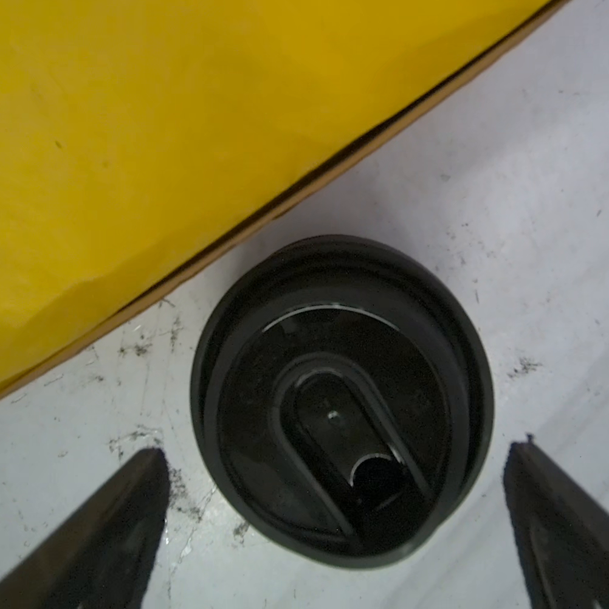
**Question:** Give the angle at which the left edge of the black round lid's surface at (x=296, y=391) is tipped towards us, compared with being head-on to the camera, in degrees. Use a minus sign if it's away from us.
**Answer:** -8

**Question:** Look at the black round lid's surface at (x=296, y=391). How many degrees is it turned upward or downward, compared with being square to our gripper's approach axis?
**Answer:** 18° up.

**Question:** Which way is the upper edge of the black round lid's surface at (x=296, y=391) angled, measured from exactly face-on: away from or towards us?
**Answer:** Towards.

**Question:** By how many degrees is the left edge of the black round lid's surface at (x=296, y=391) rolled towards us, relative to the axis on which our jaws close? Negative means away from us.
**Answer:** -4

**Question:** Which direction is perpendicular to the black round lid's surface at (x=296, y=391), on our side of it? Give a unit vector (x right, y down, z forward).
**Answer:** (-0.12, 0.31, -0.94)

